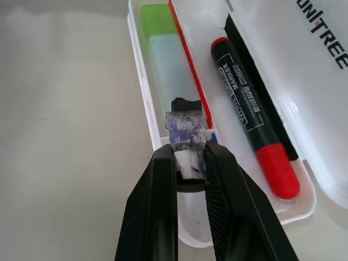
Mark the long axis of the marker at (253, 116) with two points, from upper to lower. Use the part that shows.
(217, 39) and (291, 198)
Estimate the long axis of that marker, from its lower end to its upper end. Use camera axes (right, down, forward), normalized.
[-0.29, -0.90, 0.32]
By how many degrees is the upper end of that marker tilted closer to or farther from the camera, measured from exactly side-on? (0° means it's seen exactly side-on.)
farther by 17 deg
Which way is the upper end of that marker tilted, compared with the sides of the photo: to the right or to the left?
left
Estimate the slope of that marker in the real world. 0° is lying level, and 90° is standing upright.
2 deg
